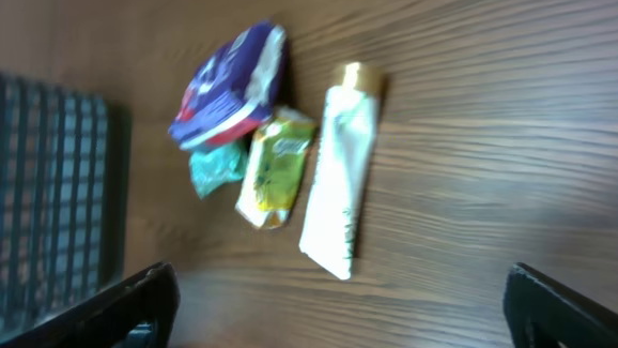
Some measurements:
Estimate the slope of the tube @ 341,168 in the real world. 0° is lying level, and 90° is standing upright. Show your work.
Ends: upper 358,62; lower 324,276
Axis, lower to upper (right, down, forward): (0.14, -0.97, -0.19)
Up: (-0.60, 0.00, -0.80)
Result: 4°
